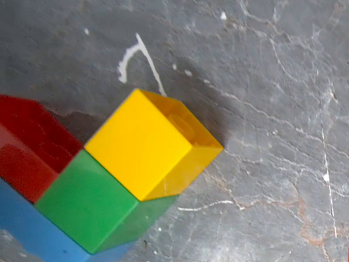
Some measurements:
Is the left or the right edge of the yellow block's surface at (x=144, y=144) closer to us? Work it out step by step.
Normal (right, down, forward): (-0.54, 0.00, -0.84)
Result: right
